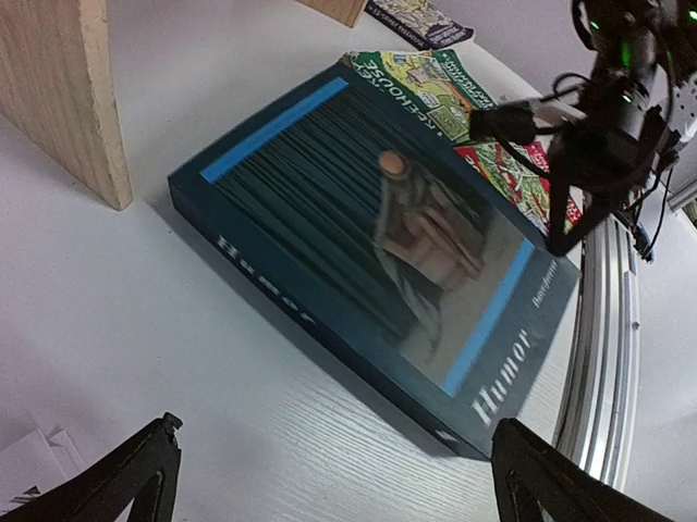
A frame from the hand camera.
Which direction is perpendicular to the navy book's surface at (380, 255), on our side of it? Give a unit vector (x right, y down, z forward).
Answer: [0.31, -0.39, -0.87]
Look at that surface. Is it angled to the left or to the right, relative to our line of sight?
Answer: Right.
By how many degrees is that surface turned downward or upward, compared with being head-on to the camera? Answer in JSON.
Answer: {"direction": "up", "degrees": 26}
